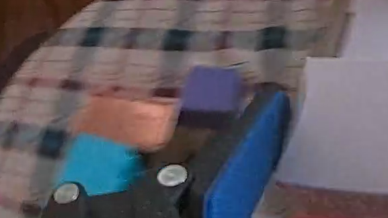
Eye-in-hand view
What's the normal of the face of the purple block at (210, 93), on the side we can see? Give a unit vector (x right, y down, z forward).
[-0.22, -0.62, -0.75]
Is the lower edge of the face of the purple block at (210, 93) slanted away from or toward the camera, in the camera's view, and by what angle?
Toward by 41°
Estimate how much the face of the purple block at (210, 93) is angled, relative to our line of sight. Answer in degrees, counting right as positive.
-14
